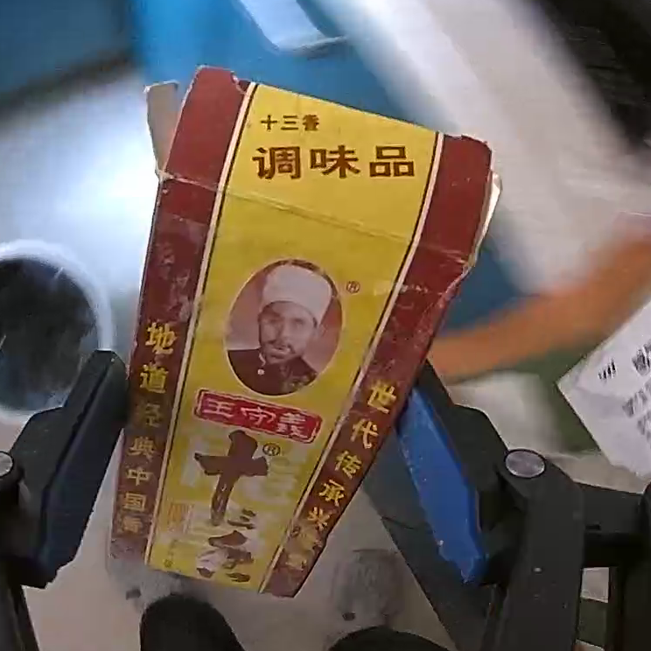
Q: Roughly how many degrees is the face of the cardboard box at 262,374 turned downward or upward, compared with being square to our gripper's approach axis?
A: down by 4 degrees
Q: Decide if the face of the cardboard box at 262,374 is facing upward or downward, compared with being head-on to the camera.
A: down
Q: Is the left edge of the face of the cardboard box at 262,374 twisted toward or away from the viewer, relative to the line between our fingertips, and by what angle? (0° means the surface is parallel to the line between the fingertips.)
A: away by 6 degrees
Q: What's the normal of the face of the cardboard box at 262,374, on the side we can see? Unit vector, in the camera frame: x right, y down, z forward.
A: [0.02, 0.51, -0.86]
